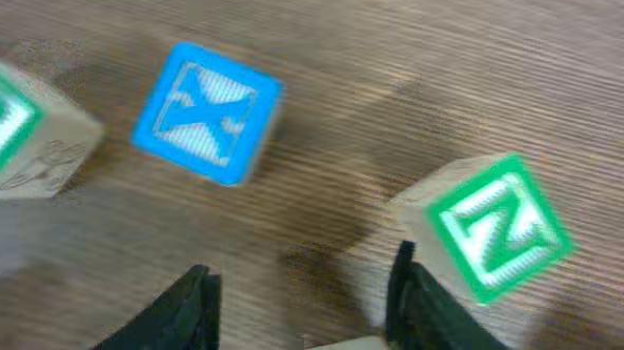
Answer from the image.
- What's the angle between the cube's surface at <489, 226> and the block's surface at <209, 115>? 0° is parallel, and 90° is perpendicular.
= 3°
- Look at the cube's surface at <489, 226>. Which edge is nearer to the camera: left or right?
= Left
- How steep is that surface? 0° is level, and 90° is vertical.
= 1°
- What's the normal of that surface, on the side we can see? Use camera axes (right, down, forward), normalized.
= (0.10, -0.03, -0.99)
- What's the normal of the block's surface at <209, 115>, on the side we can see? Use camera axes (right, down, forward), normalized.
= (0.05, 0.00, -1.00)
